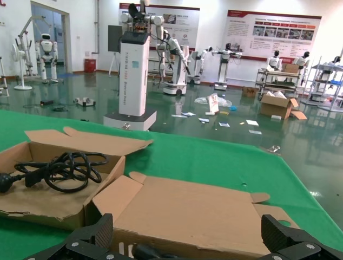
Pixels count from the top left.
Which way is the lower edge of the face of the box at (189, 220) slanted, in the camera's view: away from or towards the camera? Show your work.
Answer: Normal (right, down, forward): [0.13, -0.98, -0.12]
Result: towards the camera
